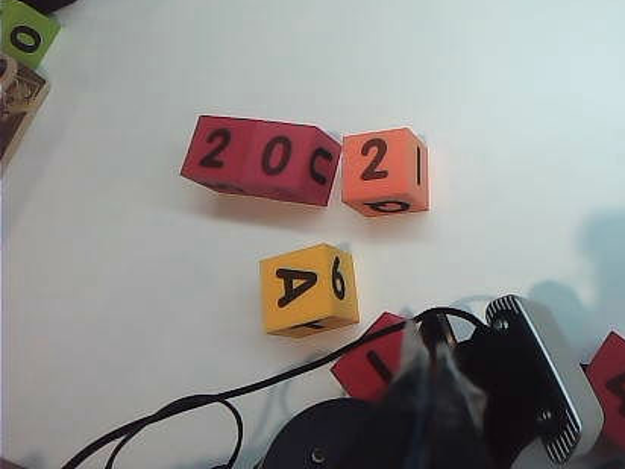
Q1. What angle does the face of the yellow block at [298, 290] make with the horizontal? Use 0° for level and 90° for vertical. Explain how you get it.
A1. Normal (right, down, forward): x=-0.42, y=-0.21, z=-0.88
Up: x=-0.43, y=-0.22, z=-0.87
Result: 1 degree

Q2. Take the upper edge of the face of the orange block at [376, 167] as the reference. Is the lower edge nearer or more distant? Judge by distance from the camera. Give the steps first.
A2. Normal (right, down, forward): x=-0.43, y=-0.21, z=-0.88
Result: nearer

